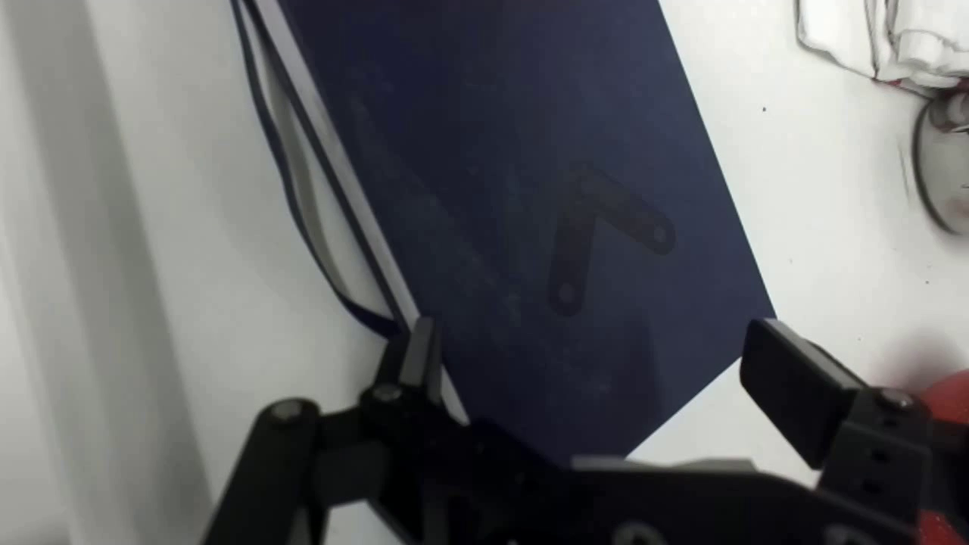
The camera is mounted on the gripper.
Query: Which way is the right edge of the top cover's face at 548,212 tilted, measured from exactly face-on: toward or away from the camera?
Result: Away from the camera
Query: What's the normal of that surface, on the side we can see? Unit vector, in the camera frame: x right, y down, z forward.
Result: x=0.47, y=-0.08, z=-0.88
